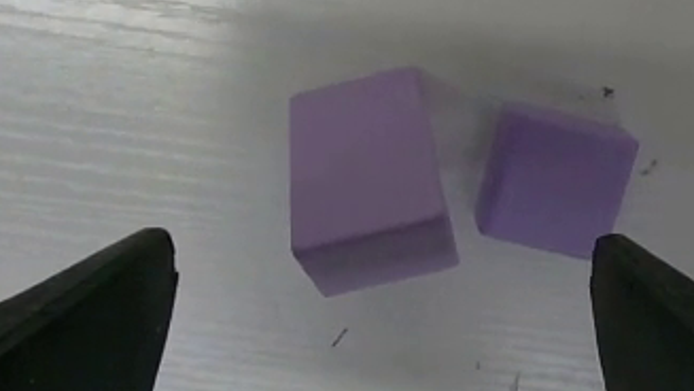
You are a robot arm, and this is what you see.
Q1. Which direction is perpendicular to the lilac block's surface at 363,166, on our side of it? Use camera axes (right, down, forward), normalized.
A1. x=-0.24, y=-0.71, z=-0.67

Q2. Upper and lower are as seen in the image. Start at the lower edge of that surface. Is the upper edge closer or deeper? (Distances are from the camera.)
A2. Deeper.

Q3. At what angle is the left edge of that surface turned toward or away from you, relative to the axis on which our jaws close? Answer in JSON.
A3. {"direction": "away", "degrees": 11}

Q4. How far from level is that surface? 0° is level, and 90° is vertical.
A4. 63 degrees.

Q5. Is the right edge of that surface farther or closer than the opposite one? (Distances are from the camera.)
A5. Closer.

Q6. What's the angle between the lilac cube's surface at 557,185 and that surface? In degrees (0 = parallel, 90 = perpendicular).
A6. 62 degrees.

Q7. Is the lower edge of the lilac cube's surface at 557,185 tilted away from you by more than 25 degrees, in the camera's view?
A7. No.

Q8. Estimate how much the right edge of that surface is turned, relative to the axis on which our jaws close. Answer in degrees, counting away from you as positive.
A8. 1

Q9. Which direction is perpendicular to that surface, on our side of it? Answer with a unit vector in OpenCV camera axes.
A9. x=-0.06, y=0.26, z=-0.96

